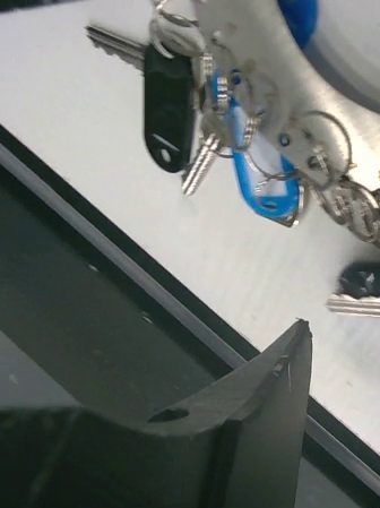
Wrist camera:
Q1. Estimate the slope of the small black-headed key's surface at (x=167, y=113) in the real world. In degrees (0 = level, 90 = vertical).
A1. 2 degrees

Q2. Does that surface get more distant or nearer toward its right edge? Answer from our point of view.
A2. Nearer

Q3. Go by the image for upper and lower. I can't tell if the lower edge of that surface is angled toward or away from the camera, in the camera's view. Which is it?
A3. Away

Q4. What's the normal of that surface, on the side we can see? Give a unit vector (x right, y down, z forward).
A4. (-0.68, 0.41, -0.60)

